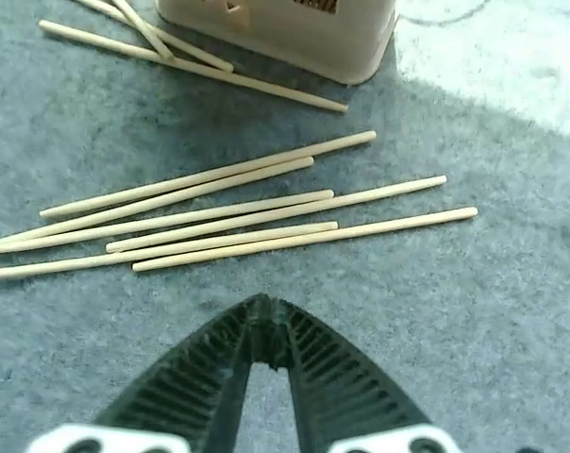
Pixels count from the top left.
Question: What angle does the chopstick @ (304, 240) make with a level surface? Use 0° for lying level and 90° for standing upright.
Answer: 0 degrees

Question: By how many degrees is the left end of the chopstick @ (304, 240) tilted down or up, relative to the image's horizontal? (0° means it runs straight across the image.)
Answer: down by 9 degrees

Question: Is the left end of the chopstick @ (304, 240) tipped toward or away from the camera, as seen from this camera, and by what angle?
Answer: toward the camera by 3 degrees

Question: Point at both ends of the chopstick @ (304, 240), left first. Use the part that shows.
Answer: (132, 268) and (477, 212)

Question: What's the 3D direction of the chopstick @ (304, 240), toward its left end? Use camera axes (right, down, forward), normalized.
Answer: (-0.99, 0.16, 0.00)

